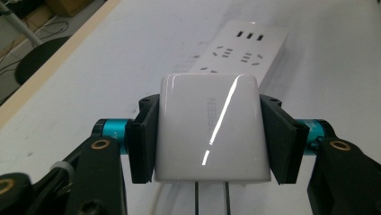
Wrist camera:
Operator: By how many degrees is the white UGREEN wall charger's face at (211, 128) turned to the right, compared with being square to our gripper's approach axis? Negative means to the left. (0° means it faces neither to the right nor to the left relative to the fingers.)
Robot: -2
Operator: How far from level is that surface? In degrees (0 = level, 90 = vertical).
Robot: 18°
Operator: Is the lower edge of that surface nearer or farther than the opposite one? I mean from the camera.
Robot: nearer
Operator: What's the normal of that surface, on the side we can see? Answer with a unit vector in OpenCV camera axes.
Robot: [-0.03, -0.35, -0.94]
